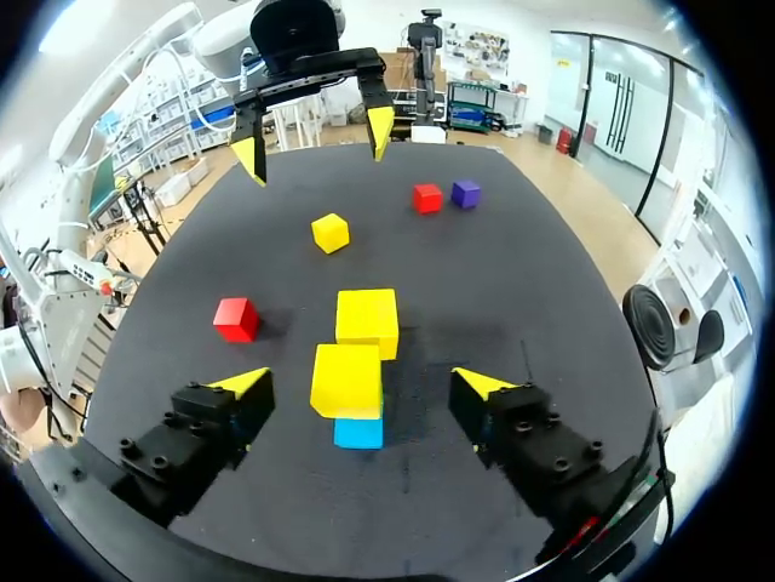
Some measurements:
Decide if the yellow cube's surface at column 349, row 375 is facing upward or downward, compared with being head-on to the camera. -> up
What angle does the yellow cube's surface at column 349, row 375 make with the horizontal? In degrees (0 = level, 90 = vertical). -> 2 deg
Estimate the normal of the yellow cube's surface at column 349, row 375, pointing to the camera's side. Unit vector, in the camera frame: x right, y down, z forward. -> [0.02, -0.61, -0.80]
